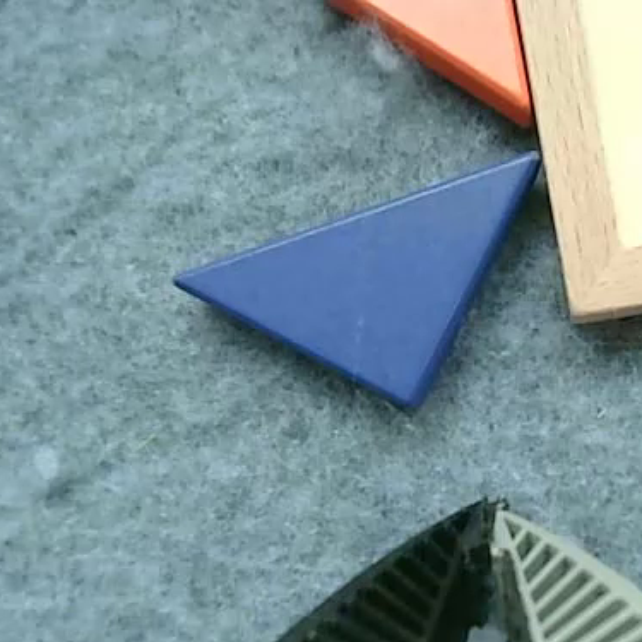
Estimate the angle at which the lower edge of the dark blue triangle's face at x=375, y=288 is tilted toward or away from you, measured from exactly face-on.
12 degrees toward me
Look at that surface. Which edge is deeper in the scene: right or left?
the left edge
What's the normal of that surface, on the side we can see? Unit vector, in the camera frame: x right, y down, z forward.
x=-0.30, y=-0.16, z=-0.94
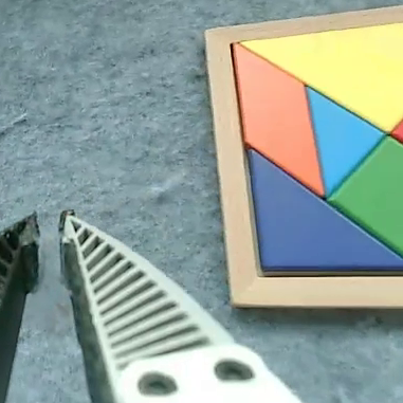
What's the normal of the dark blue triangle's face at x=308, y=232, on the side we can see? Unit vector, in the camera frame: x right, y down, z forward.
x=-0.02, y=-0.29, z=-0.96
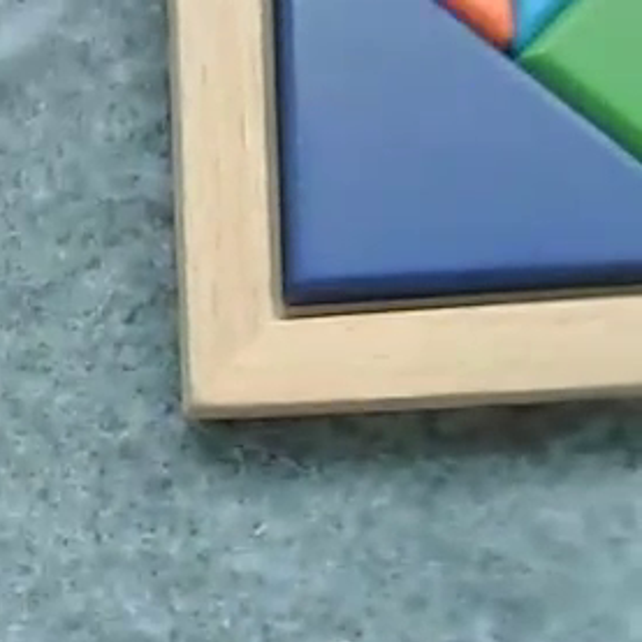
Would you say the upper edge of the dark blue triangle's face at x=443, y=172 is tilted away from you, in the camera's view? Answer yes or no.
yes
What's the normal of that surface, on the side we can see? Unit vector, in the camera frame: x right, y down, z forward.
x=0.17, y=-0.22, z=-0.96
